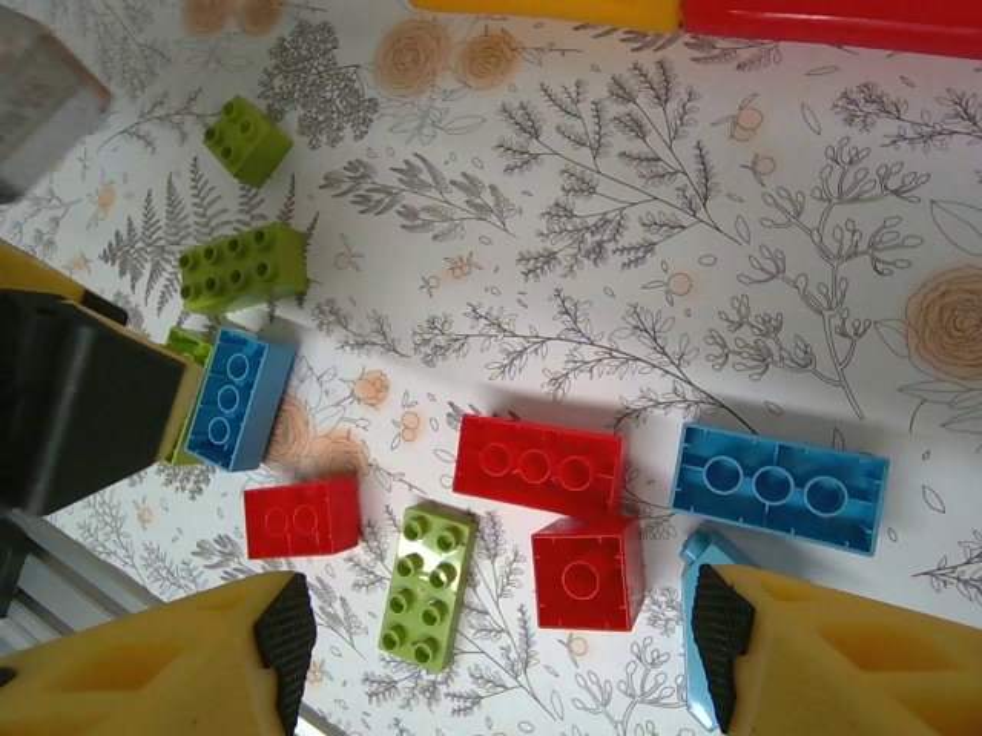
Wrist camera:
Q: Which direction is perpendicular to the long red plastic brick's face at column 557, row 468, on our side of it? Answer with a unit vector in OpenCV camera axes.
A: (-0.39, -0.07, -0.92)
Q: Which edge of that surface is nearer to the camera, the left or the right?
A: the right edge
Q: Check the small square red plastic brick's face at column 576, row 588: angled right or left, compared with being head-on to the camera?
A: left
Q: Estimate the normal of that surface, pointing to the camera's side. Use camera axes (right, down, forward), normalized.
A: (-0.30, -0.17, -0.94)
